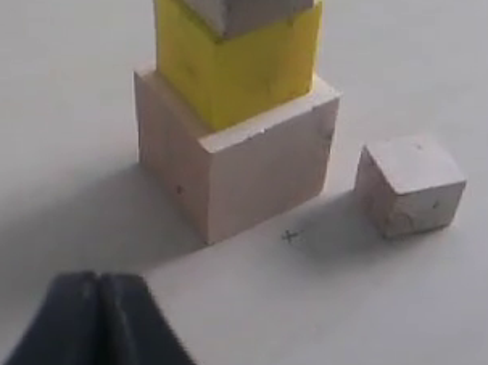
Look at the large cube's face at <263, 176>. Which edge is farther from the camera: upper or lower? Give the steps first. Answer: Normal (right, down, forward): x=0.56, y=0.64, z=-0.53
Result: lower
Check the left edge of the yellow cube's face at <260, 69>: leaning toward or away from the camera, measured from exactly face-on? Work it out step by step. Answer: Normal (right, down, forward): x=0.53, y=0.66, z=-0.53
Result: toward
